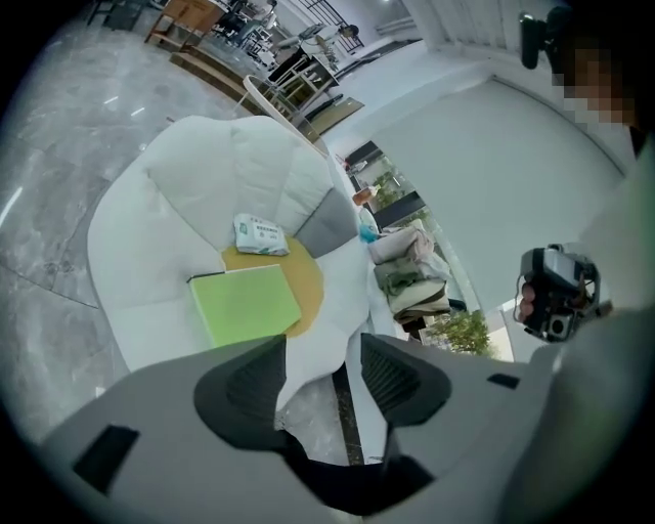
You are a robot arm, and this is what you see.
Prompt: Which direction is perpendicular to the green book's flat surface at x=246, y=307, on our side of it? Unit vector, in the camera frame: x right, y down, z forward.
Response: x=0.84, y=-0.39, z=-0.38

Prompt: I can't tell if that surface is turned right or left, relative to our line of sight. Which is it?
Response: Right

